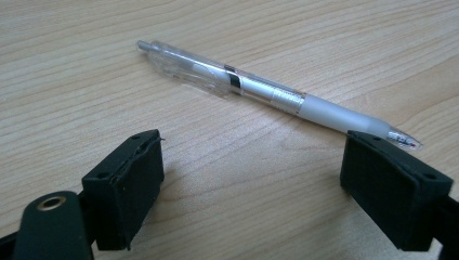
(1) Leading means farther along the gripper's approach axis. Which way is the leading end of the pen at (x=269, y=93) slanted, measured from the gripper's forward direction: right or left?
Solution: Left.
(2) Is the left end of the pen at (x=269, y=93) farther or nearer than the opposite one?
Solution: Farther.
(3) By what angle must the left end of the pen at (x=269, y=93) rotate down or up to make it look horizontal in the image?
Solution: Turn it 18° down.
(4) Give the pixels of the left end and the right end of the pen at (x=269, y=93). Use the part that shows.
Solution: (x=136, y=50) and (x=422, y=144)
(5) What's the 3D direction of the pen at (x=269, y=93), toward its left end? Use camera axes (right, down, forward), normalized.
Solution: (-0.91, -0.34, 0.21)
